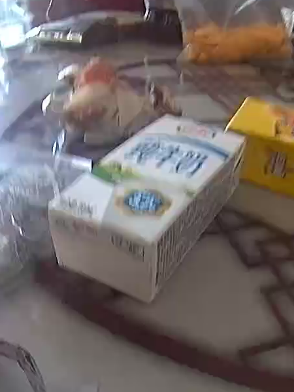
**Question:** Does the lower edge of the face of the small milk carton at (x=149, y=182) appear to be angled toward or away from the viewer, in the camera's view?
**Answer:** toward the viewer

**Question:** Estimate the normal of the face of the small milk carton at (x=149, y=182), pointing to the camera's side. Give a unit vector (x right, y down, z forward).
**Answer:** (0.02, -0.80, -0.60)

